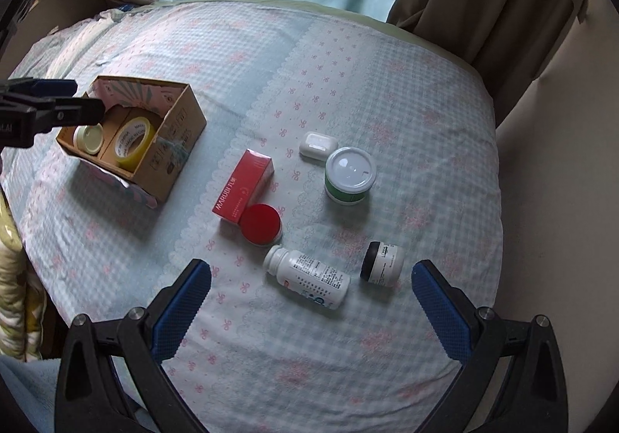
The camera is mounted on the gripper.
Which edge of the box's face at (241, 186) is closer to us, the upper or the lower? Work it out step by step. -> Normal (right, down, forward): (0.04, -0.26, -0.97)
Result: The lower edge
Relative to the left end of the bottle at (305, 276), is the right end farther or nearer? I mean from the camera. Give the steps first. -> Ends: right (344, 296); left (267, 254)
Axis, left to right (right, down, forward): (0.86, 0.44, -0.24)
Result: Nearer
